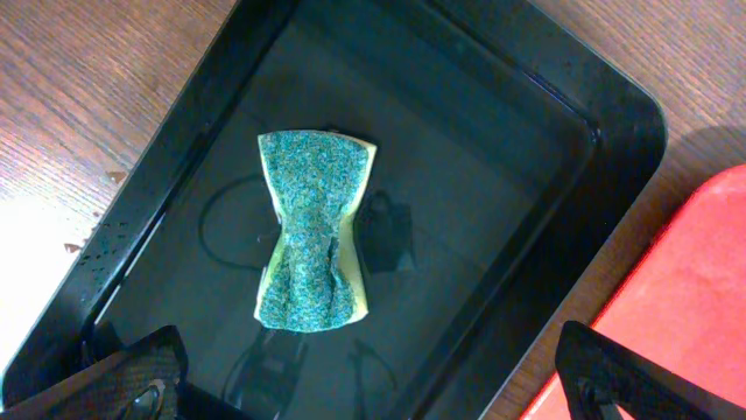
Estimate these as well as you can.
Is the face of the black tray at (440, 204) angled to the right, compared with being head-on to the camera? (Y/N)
Y
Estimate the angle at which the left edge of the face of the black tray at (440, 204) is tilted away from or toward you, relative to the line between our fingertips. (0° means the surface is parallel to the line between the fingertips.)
5° toward
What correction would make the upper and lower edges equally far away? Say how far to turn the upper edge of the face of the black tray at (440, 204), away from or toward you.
Turn it 6° away from me
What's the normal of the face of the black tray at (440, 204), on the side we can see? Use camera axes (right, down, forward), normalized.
(0.08, 0.11, -0.99)
